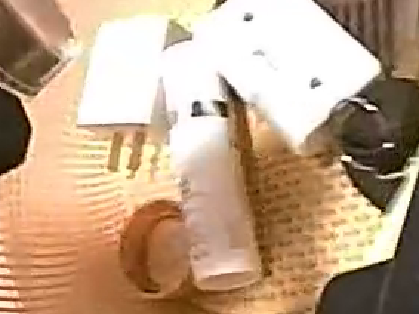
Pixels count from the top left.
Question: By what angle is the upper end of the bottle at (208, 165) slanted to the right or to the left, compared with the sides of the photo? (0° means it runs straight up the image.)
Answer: to the left by 10 degrees

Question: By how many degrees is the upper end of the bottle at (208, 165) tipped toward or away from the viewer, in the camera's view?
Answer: away from the viewer by 23 degrees

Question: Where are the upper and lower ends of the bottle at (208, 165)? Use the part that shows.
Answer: (188, 38) and (234, 290)

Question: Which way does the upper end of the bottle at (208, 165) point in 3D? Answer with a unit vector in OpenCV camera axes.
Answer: (-0.16, -0.90, 0.40)

